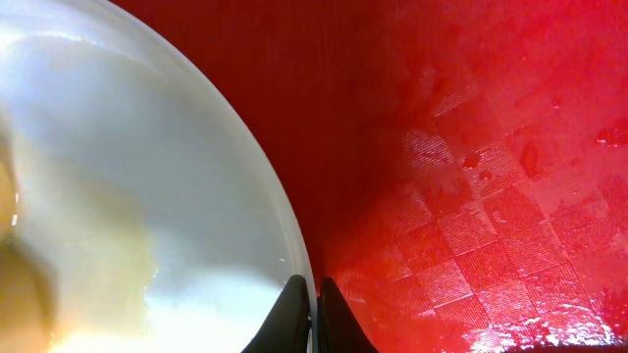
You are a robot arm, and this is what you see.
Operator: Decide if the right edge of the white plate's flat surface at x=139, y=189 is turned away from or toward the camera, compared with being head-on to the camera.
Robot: Toward.
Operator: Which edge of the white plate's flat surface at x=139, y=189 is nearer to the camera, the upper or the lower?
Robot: Upper.
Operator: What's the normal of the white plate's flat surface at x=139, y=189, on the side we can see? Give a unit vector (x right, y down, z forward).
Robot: (-0.19, 0.21, -0.96)
